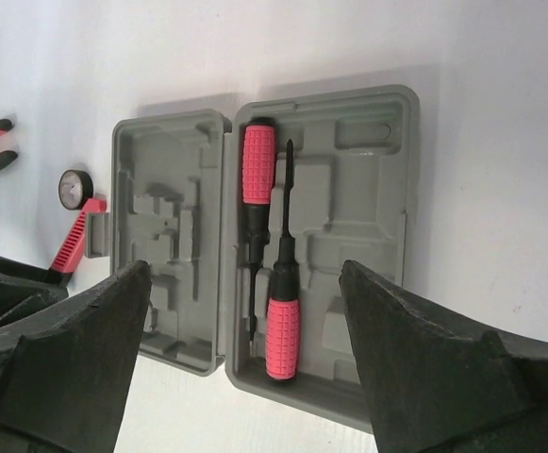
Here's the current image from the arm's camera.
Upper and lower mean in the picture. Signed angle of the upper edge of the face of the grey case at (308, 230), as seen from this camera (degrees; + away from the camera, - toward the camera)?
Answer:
-3
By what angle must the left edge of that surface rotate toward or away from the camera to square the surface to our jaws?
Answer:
turn it toward the camera by 28 degrees
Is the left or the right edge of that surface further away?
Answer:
left
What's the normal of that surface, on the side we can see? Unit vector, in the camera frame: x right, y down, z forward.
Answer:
x=-0.39, y=0.04, z=-0.92
